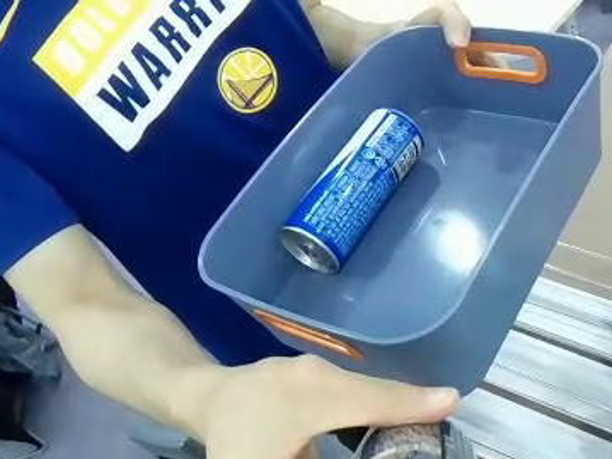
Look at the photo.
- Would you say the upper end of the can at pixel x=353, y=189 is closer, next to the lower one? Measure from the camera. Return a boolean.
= false
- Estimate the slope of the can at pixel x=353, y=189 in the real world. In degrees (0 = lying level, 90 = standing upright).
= 1 degree
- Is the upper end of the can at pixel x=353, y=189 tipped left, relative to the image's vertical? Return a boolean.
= false
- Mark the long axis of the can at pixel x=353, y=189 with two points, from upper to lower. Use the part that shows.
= x=405, y=115 and x=304, y=264
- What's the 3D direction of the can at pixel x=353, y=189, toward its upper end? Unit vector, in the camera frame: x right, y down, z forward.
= x=0.51, y=-0.79, z=0.34
